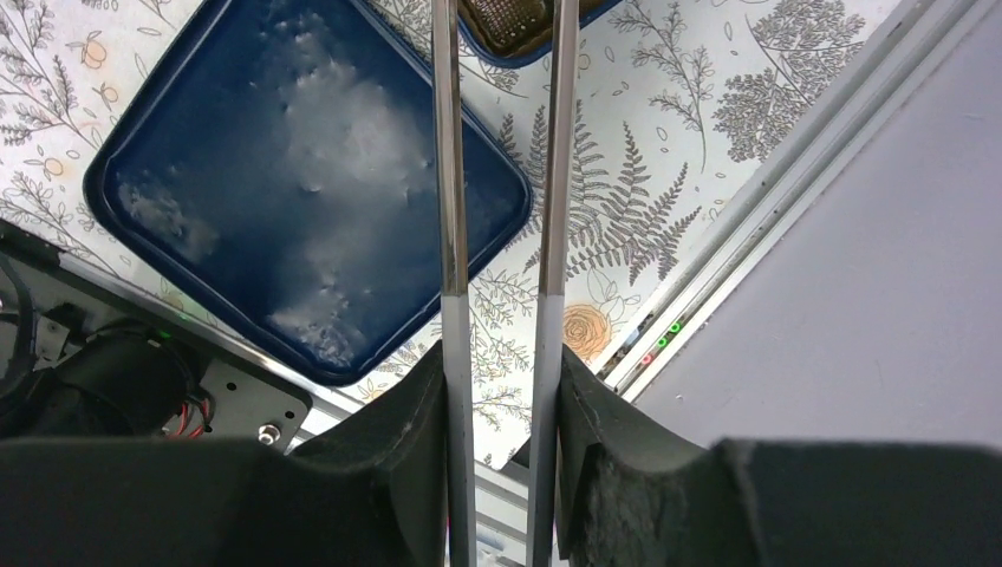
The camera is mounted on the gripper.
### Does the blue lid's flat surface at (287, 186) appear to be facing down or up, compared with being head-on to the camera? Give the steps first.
Normal (right, down, forward): [0.04, 0.38, -0.92]
Result: down

